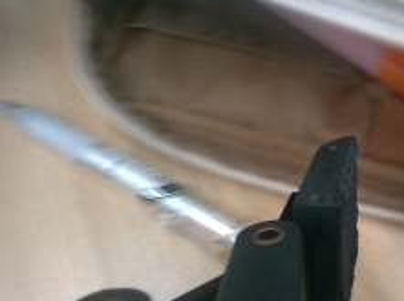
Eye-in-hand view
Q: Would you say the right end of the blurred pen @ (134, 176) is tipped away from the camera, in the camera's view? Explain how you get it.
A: Ends: right (236, 236); left (2, 101)
Axis, left to right (right, down, forward): (0.70, 0.40, -0.60)
Result: Nope.
